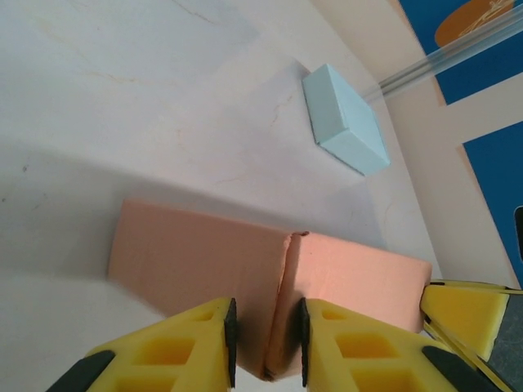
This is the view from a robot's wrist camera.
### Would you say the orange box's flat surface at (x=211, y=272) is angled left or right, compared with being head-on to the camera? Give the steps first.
Normal (right, down, forward): x=-0.66, y=-0.21, z=-0.72
Result: left

